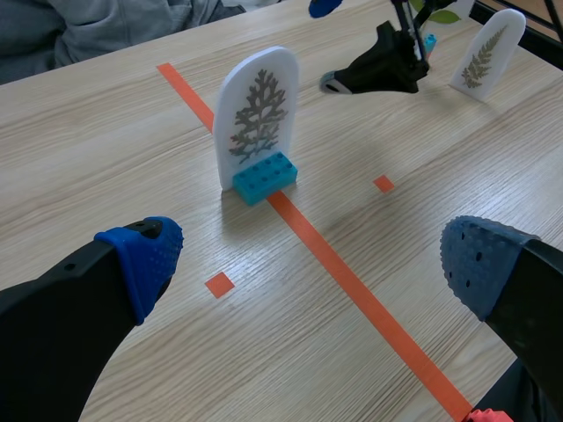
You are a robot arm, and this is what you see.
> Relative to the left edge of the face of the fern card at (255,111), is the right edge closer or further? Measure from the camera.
further
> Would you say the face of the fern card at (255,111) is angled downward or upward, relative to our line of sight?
down
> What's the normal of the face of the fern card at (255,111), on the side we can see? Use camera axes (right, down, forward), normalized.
x=0.60, y=0.69, z=-0.40
